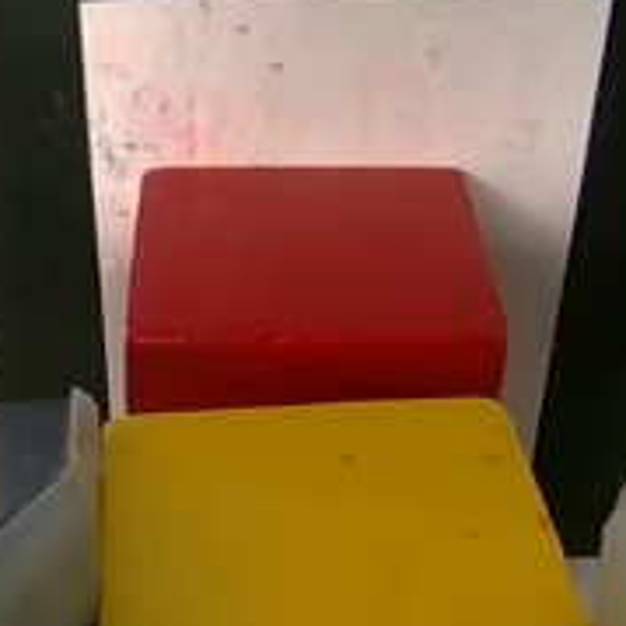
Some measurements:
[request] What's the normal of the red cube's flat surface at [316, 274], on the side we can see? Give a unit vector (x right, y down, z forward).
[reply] x=0.06, y=-0.84, z=-0.54
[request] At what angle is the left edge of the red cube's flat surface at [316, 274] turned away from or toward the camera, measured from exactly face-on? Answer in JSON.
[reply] {"direction": "toward", "degrees": 7}
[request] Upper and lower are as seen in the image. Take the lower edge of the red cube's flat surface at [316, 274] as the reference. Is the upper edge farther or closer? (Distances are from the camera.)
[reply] farther
